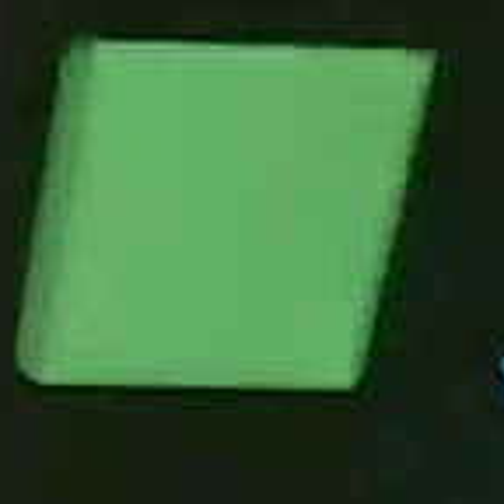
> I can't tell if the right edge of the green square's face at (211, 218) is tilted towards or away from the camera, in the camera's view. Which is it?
away
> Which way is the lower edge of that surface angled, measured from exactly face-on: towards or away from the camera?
away
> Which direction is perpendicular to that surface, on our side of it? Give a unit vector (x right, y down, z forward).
[0.47, 0.18, -0.86]
